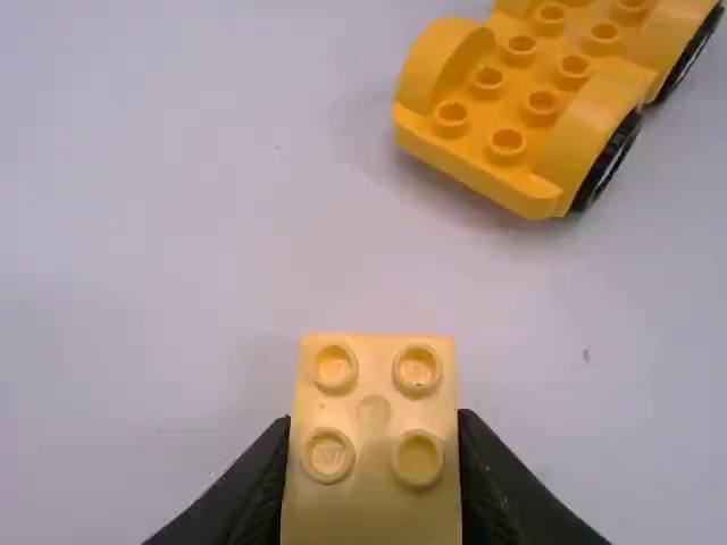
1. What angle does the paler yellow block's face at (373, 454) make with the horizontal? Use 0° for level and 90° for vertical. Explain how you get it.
Normal (right, down, forward): (-0.06, -0.39, -0.92)
Up: (-0.12, -0.44, -0.89)
Result: 5 degrees.
